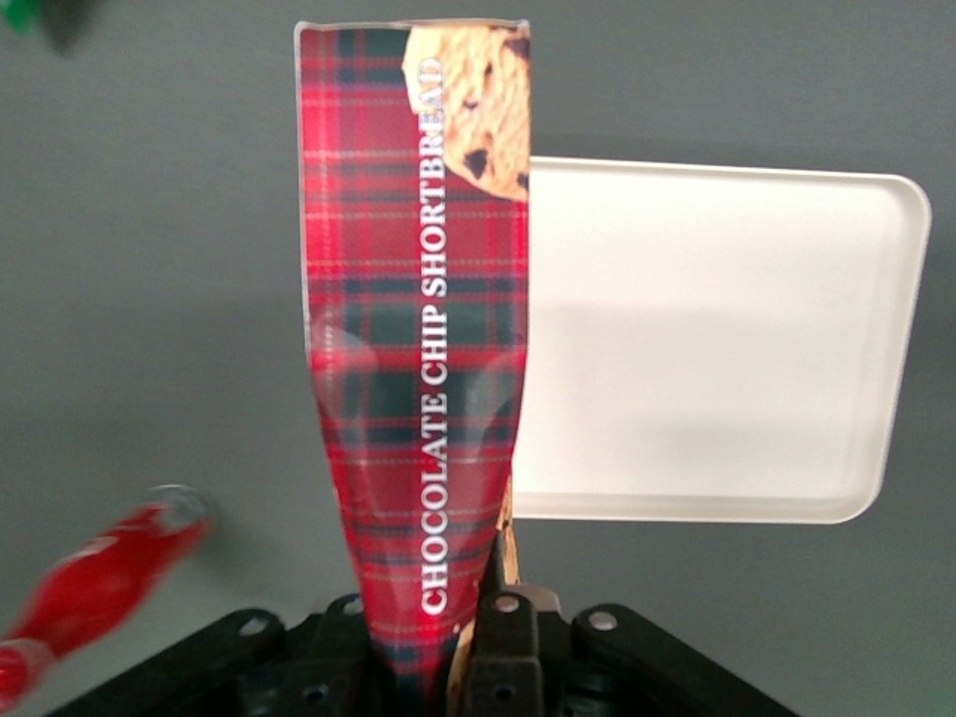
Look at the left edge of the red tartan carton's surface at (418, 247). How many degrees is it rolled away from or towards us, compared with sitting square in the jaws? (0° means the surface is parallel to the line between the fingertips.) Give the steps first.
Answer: Normal (right, down, forward): [0.01, 0.02, -1.00]
Line between the fingertips: [1.00, -0.01, 0.00]
Result: towards by 1°
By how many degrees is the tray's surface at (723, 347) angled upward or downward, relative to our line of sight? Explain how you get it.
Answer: Normal (right, down, forward): [0.01, 0.18, -0.98]
Result: down by 10°
